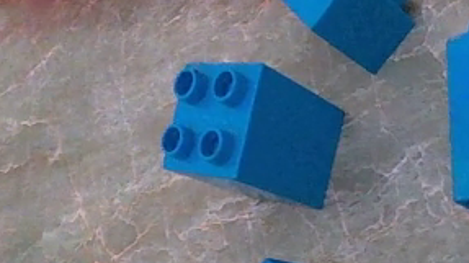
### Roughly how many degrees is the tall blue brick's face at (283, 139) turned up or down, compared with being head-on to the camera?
5° down.

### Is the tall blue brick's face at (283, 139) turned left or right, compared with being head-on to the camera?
Right.

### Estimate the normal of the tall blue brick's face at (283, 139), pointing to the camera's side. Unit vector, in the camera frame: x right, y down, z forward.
(0.68, 0.05, -0.73)

